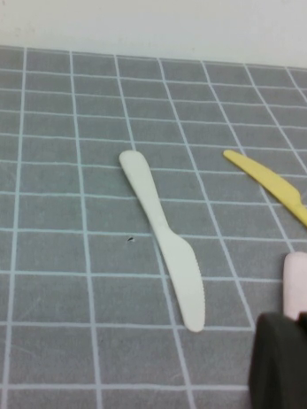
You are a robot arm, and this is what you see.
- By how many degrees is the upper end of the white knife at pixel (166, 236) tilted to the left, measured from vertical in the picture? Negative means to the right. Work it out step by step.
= Ends: upper (127, 149); lower (207, 328)
Result: 24
